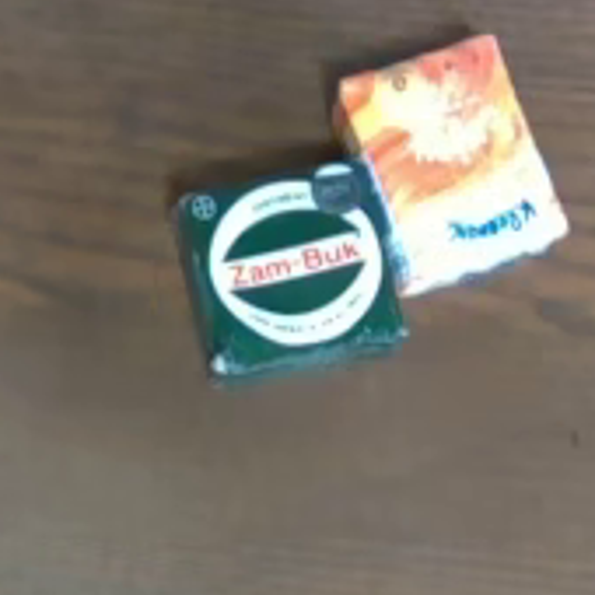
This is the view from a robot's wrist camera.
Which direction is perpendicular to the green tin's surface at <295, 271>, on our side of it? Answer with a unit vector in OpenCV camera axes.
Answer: (0.17, -0.30, -0.94)
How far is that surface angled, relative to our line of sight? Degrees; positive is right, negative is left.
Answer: 10
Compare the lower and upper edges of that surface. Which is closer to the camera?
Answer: lower
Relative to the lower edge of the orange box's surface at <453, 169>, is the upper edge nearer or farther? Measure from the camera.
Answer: farther
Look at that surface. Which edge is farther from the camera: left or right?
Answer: right
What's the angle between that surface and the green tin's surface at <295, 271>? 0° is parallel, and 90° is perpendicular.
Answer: 5 deg
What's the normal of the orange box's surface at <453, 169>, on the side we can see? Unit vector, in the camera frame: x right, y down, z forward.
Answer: (0.09, -0.26, -0.96)
